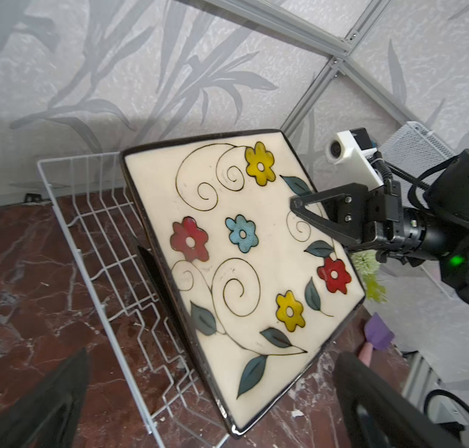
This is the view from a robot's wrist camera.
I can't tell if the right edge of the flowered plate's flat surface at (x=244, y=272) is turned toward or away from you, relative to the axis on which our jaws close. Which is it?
away from me
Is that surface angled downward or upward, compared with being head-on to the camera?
upward
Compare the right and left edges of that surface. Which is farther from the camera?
the right edge
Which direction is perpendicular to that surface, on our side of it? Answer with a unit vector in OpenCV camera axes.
x=0.58, y=-0.35, z=-0.74
